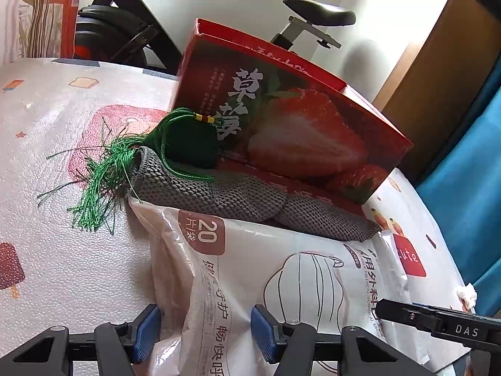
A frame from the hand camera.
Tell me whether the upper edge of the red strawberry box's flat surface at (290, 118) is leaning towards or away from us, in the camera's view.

towards us

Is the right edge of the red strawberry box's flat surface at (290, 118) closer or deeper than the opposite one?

deeper

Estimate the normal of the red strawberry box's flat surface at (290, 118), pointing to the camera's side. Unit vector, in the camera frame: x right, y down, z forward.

[0.13, 0.64, -0.75]

